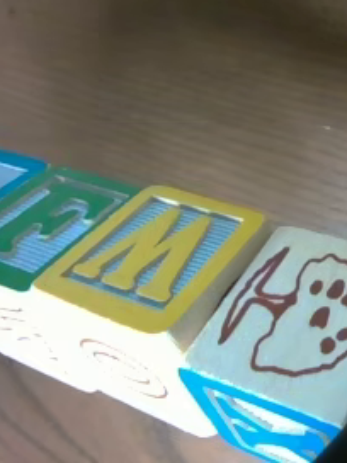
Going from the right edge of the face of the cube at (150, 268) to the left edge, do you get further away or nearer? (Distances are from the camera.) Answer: further away
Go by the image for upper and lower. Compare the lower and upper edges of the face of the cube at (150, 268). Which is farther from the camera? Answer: the upper edge
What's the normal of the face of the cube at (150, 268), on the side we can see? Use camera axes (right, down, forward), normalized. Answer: [-0.35, -0.73, -0.59]
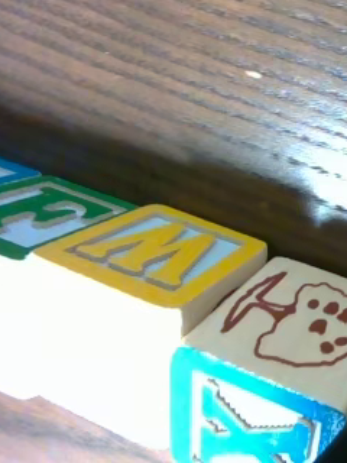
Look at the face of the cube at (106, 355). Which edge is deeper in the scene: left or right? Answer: the left edge
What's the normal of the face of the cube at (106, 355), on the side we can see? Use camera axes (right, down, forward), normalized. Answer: [-0.63, 0.37, -0.68]
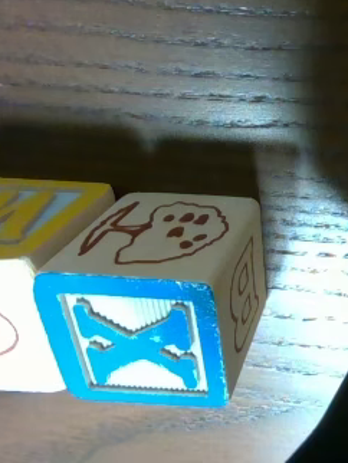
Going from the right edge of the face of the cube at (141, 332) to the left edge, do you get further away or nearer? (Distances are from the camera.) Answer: further away
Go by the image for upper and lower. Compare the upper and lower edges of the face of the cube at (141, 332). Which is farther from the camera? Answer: the lower edge
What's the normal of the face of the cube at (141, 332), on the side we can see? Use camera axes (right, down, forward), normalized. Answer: [-0.38, 0.46, -0.80]
